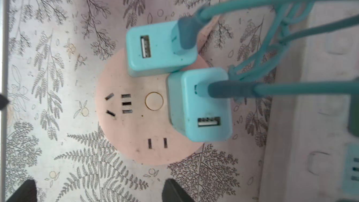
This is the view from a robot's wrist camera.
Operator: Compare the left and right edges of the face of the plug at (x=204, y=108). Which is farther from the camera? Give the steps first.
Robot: Normal (right, down, forward): x=0.26, y=0.08, z=-0.96
Result: right
